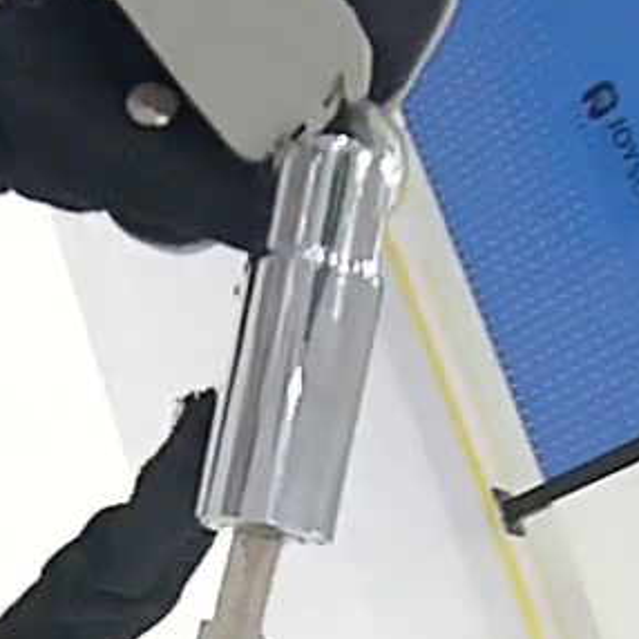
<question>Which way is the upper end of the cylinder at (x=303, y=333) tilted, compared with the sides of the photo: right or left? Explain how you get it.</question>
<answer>Ends: upper (x=354, y=103); lower (x=256, y=538)
Result: right</answer>
